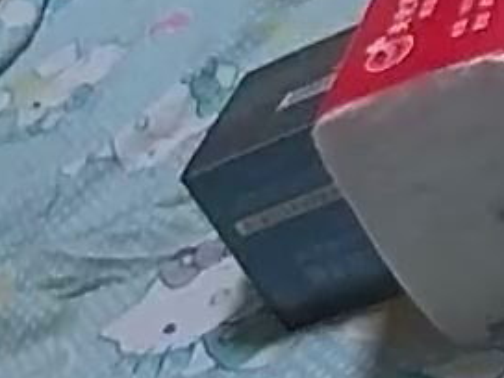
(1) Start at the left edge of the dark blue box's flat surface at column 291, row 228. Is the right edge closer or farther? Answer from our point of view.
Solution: closer
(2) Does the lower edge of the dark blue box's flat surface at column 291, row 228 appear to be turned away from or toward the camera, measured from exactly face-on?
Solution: away
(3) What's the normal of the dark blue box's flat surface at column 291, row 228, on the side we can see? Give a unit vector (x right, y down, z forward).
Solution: [-0.35, 0.54, -0.76]
